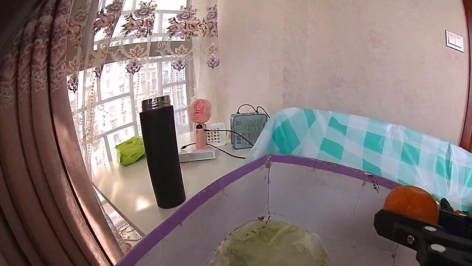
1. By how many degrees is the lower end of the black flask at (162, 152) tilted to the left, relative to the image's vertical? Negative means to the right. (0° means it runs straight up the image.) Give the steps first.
Ends: lower (173, 207); upper (155, 97)
Result: -9
